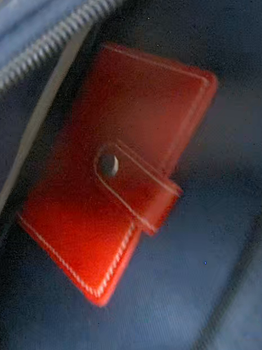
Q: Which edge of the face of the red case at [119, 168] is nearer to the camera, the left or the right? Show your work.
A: Normal (right, down, forward): [-0.57, -0.19, -0.80]
Result: the right edge
